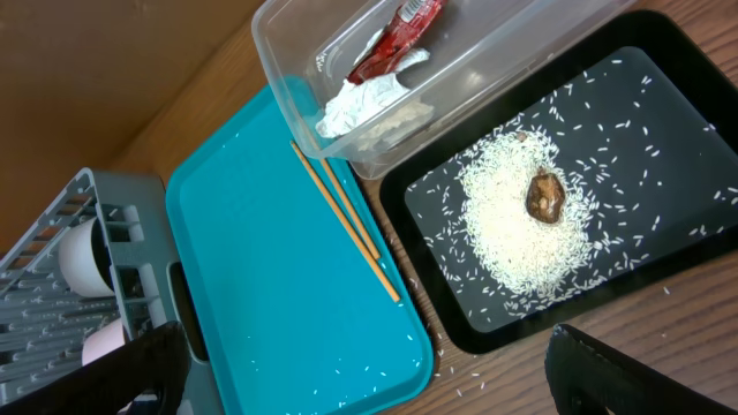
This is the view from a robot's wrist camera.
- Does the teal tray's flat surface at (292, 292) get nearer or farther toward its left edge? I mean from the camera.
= Farther.
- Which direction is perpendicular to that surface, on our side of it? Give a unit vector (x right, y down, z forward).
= [-0.46, -0.09, -0.88]
